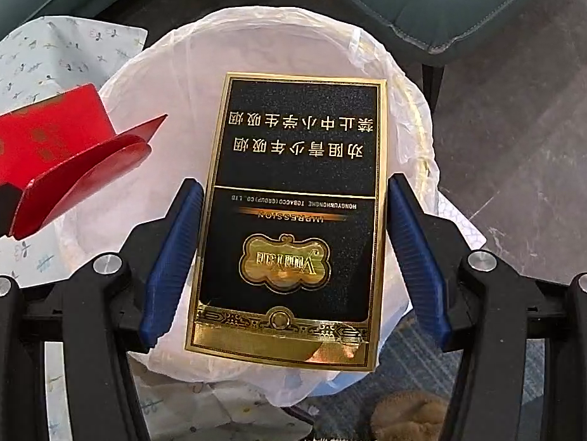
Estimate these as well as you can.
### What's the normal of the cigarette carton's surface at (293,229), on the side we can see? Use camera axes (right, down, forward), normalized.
x=-0.09, y=-0.15, z=-0.98

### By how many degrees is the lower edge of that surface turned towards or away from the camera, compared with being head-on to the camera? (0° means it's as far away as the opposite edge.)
7° towards

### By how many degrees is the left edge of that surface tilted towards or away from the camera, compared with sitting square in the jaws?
5° away

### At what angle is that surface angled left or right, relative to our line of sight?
5° left

